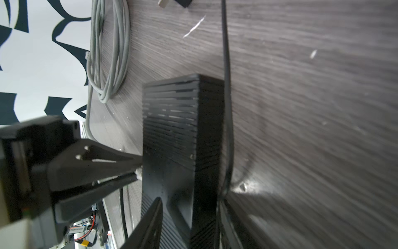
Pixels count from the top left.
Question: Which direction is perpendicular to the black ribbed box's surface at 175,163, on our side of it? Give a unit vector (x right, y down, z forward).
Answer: x=-0.66, y=0.03, z=-0.75

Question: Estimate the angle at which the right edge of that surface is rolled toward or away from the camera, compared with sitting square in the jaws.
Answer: Toward by 45°

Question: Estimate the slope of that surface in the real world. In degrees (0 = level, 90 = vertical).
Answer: 1°

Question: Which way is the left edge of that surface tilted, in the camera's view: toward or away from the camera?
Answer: Away

